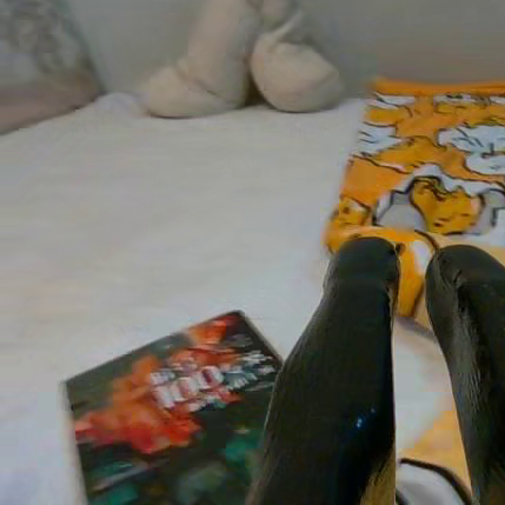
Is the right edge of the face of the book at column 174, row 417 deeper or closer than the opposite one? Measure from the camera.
closer
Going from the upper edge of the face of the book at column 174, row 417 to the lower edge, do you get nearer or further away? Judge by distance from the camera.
nearer
